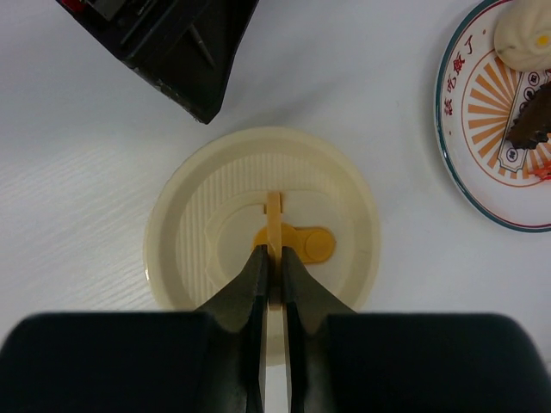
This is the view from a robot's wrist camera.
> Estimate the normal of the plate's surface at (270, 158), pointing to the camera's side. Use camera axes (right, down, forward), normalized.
(0.12, 0.10, -0.99)
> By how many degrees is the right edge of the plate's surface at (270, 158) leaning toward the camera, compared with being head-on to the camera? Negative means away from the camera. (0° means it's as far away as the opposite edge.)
-6
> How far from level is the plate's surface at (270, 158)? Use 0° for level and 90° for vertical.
7 degrees
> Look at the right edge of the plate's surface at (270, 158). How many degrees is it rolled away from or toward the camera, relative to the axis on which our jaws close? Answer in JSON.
{"direction": "away", "degrees": 8}
